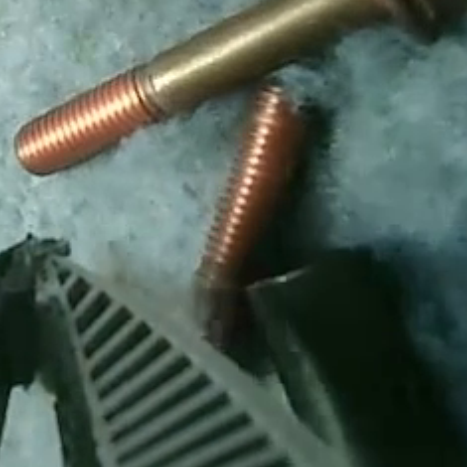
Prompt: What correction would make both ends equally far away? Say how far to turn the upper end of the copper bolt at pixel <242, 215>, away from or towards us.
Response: Turn it away from us by 8 degrees.

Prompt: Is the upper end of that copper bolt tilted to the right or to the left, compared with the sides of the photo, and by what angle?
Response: Right by 20 degrees.

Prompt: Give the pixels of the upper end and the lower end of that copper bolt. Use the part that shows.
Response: <288, 92> and <196, 339>

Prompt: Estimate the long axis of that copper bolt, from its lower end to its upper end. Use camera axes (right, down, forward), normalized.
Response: (0.35, -0.92, -0.16)

